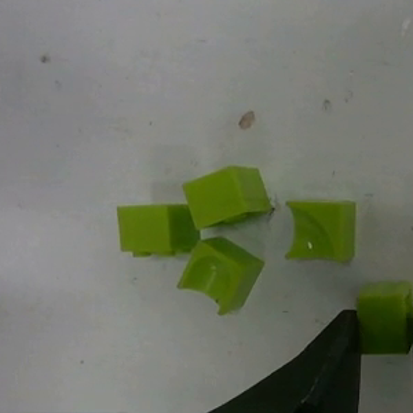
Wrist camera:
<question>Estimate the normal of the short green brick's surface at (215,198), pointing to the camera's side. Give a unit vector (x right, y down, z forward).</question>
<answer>(-0.48, -0.02, -0.87)</answer>
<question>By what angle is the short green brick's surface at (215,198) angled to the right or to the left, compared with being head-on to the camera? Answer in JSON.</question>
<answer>{"direction": "left", "degrees": 28}</answer>
